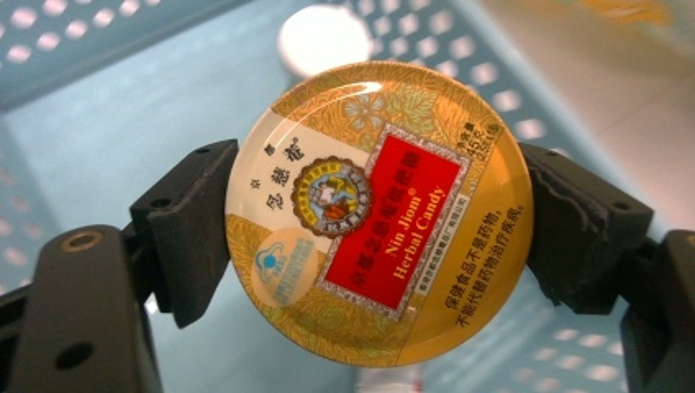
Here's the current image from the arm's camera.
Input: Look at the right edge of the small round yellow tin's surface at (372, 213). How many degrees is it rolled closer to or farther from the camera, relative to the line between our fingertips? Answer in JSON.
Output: {"direction": "closer", "degrees": 2}
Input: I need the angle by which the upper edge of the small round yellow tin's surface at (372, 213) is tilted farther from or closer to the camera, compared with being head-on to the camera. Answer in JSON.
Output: {"direction": "closer", "degrees": 5}
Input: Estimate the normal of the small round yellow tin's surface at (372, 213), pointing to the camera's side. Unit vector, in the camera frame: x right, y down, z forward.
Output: (-0.04, 0.05, -1.00)
